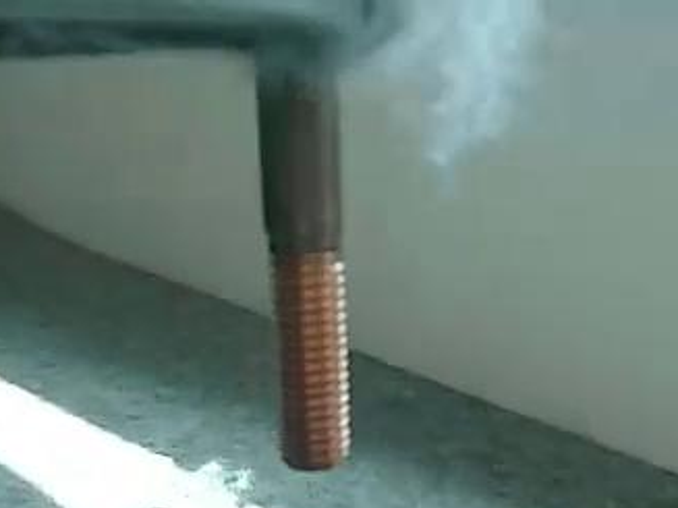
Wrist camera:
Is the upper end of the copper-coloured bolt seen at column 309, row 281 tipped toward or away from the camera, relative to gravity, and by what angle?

Away by 15°

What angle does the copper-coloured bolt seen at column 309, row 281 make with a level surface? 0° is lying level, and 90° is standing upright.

72°

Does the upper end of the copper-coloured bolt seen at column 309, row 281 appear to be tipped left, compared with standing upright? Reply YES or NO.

YES

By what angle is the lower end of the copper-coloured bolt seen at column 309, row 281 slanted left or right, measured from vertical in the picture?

Right by 4°

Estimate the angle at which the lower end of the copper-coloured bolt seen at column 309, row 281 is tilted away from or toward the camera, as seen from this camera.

Away by 4°

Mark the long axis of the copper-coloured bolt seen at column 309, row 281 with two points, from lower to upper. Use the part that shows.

column 321, row 468 and column 295, row 74

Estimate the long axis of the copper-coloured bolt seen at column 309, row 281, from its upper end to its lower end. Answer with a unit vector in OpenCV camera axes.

[0.06, 1.00, 0.04]

